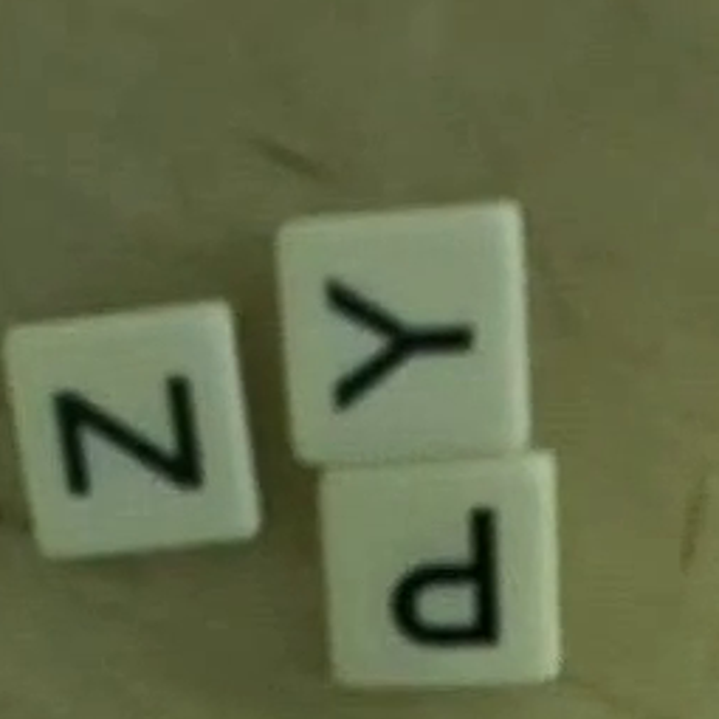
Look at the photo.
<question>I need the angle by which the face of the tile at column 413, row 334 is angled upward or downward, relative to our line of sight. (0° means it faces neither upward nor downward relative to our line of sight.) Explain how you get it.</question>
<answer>Normal (right, down, forward): (-0.11, 0.14, -0.98)
Result: Downward by 7°.</answer>
